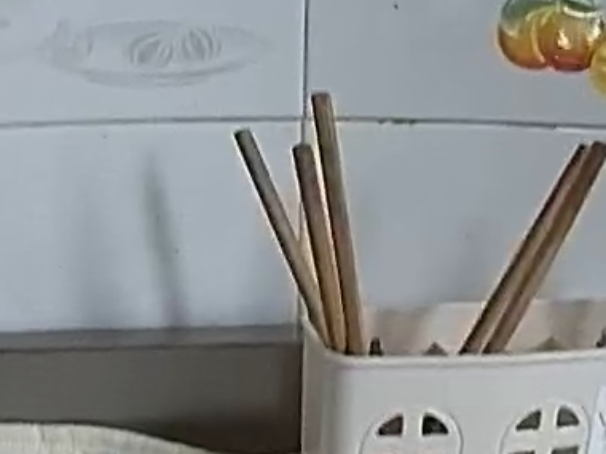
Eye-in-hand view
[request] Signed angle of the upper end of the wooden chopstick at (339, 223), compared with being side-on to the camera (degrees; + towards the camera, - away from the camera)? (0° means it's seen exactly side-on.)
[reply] 13
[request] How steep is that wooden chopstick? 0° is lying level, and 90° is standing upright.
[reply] 80 deg.
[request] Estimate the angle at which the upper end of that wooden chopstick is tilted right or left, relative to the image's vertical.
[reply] Left by 8 deg.
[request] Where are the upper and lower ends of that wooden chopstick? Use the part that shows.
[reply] (320, 92) and (358, 354)
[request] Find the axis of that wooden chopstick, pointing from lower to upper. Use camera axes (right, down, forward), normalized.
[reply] [-0.15, -0.97, -0.22]
